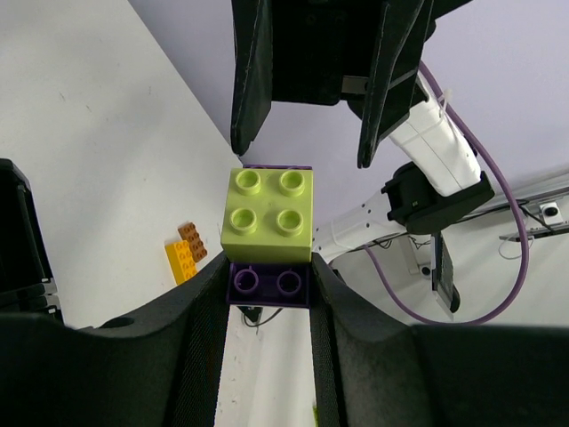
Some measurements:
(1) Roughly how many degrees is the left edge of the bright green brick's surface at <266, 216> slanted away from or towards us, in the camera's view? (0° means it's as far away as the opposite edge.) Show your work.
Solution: Normal (right, down, forward): x=-0.02, y=-0.53, z=-0.85
Result: away by 4°
